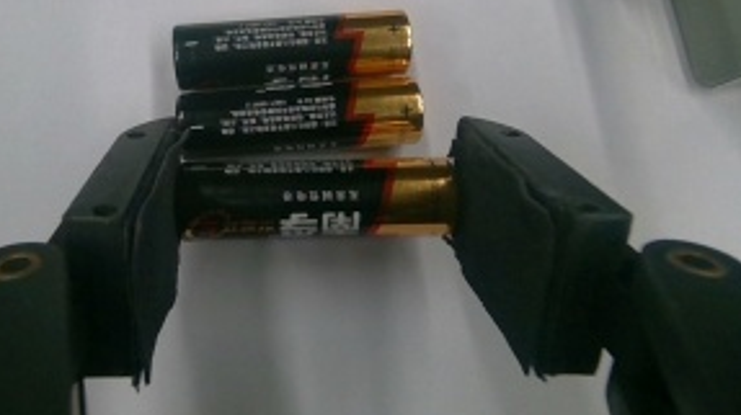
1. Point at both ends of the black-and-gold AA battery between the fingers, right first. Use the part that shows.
(455, 197) and (176, 201)
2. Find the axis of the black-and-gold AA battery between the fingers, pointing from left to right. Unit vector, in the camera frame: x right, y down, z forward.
[0.98, -0.03, 0.17]
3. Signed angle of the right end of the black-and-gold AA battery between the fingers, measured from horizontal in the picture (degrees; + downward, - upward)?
-1
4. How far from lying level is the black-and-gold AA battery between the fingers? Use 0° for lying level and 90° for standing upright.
2°
